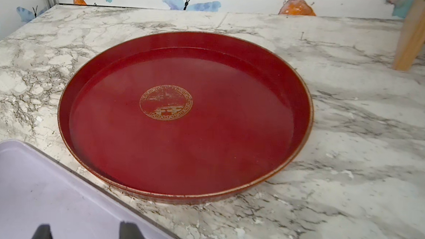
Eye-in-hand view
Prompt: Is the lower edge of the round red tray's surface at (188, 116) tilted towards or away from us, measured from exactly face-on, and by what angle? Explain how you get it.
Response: Normal (right, down, forward): [0.08, -0.72, -0.69]
Result: 46 degrees towards us.

